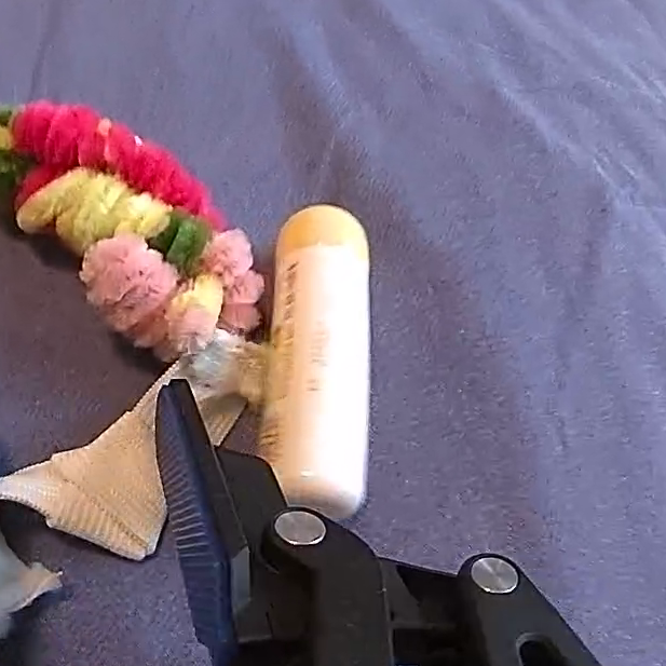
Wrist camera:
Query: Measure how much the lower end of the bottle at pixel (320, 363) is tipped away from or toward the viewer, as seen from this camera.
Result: 30° toward.
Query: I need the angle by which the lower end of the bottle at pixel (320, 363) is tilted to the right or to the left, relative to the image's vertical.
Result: 2° left.
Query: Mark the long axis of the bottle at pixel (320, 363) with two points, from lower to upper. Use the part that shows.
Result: (309, 520) and (320, 205)
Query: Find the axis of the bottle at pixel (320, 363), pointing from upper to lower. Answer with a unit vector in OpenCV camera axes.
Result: (0.00, 0.86, -0.52)
